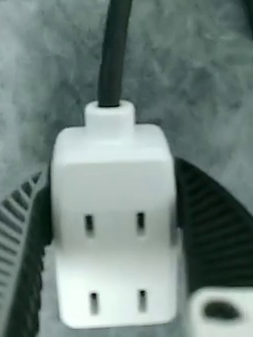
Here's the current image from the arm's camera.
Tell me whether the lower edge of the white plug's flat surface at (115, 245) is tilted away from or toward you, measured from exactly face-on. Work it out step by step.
Normal (right, down, forward): x=0.00, y=0.39, z=-0.92
Result: Away

